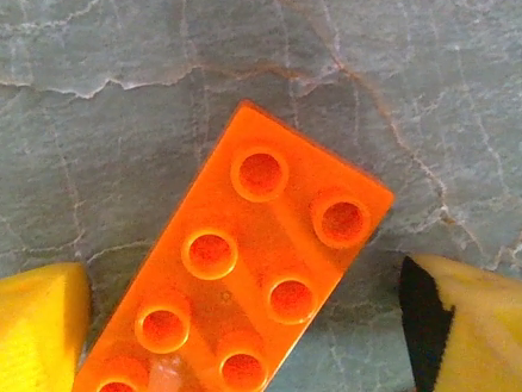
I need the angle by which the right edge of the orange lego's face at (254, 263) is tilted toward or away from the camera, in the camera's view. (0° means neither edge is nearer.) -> 2° away
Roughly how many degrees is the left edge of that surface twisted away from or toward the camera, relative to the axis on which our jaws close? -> 2° toward
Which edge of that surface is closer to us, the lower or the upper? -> upper
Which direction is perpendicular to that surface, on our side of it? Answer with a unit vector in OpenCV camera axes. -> (0.05, 0.29, -0.96)
